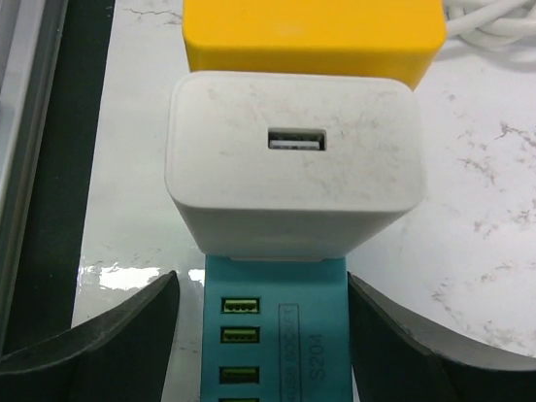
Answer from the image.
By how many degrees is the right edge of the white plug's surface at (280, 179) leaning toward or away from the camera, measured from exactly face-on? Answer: 6° away from the camera.
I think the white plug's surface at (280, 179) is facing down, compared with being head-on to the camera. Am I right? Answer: No.
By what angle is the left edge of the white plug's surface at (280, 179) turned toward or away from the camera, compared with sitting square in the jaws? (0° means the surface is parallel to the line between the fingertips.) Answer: 3° toward the camera.
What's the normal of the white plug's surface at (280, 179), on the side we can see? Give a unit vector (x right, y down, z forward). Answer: (0.06, -0.30, -0.95)
